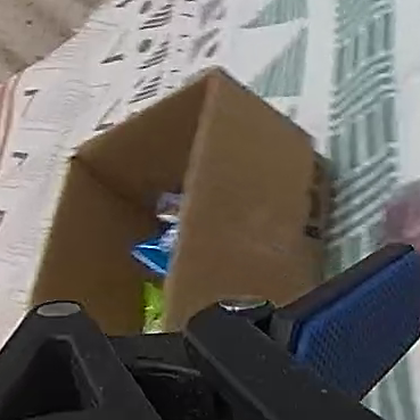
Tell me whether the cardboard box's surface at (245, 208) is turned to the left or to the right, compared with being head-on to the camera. right
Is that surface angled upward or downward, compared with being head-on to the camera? up
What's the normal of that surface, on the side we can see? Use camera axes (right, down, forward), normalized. x=0.61, y=-0.32, z=-0.72
